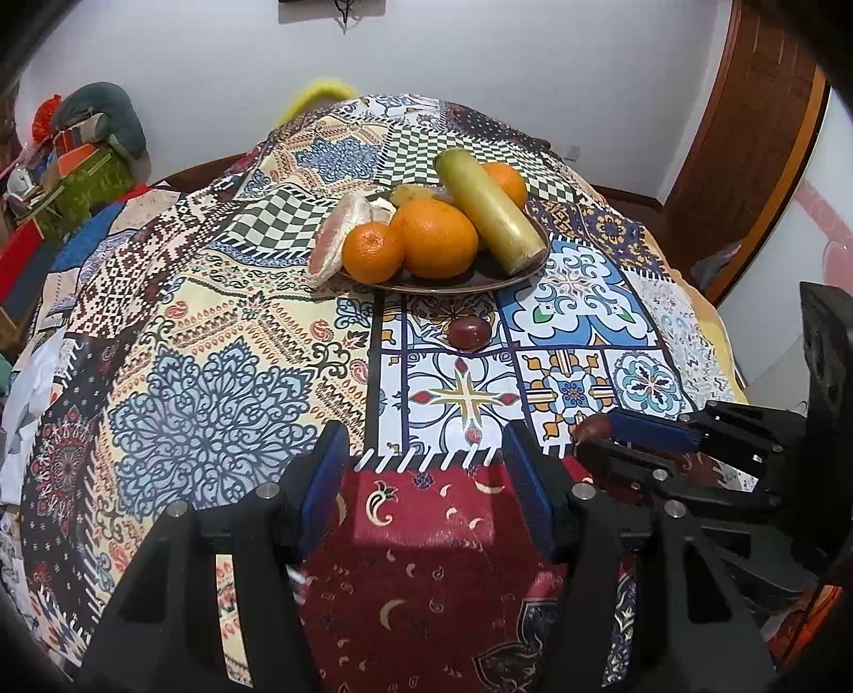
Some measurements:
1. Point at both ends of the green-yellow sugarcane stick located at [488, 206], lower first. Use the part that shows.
[529, 266] and [445, 150]
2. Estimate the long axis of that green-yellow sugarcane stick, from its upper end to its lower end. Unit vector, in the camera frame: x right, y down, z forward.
(0.43, 0.87, -0.23)
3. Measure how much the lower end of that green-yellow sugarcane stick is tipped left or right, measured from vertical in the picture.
Right by 36 deg
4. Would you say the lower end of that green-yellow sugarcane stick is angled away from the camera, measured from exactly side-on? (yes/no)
No
